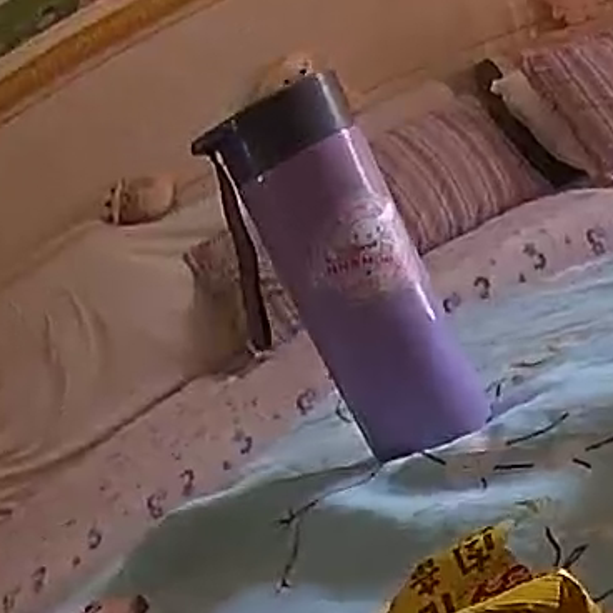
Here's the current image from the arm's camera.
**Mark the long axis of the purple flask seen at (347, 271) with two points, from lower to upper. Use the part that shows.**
(441, 450) and (260, 93)

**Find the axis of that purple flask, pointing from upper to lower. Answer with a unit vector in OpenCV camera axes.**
[0.49, 0.87, 0.07]

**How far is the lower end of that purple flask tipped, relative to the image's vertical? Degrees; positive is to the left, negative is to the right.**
-27

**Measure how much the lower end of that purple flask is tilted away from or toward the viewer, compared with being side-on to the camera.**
Away by 4°.

